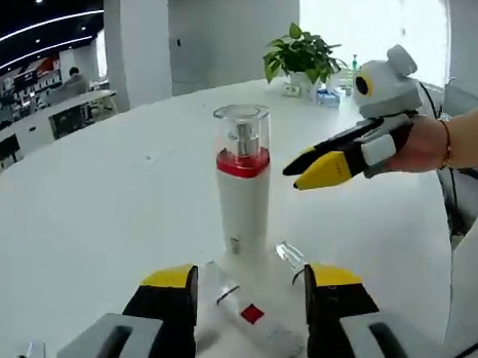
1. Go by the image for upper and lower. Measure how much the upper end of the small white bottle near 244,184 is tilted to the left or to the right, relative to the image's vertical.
2° left
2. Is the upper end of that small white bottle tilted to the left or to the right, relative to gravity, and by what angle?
0°
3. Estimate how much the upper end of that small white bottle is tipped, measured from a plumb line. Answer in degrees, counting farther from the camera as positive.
5
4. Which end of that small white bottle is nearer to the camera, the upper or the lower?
Upper
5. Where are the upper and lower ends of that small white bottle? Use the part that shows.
241,104 and 247,263
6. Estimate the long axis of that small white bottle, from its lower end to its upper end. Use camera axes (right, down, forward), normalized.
(-0.04, -0.88, -0.47)
